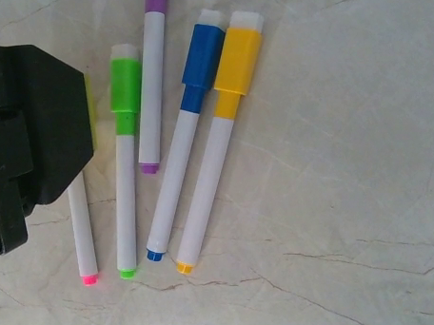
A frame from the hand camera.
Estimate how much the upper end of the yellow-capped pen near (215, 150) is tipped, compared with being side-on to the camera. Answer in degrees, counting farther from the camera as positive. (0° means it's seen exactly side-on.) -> -8
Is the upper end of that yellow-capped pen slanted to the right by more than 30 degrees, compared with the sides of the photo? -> No
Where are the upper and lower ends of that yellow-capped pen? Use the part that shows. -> (251, 12) and (183, 273)
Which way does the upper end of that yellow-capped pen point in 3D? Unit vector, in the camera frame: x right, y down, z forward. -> (0.24, -0.96, -0.14)
